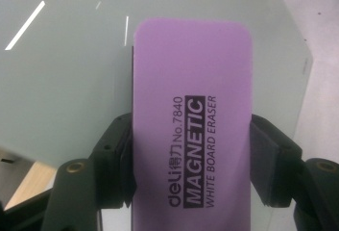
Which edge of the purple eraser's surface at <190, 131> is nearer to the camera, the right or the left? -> left
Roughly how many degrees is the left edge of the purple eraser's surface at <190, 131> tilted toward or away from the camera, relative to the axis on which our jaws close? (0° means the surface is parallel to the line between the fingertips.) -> 4° toward
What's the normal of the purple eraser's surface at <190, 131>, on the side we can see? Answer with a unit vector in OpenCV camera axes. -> (0.08, -0.04, -1.00)
